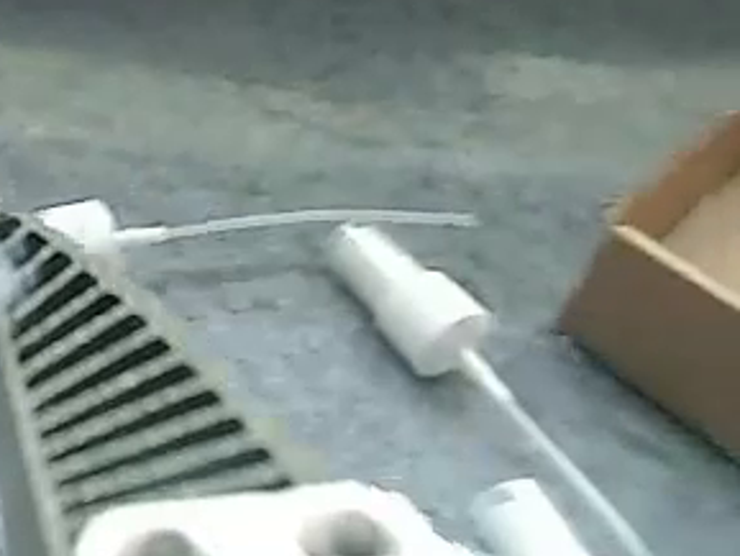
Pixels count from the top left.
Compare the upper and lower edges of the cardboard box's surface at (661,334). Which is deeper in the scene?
the lower edge

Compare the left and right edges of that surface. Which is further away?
the left edge

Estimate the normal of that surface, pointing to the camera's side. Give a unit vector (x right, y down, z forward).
(-0.57, 0.44, -0.69)

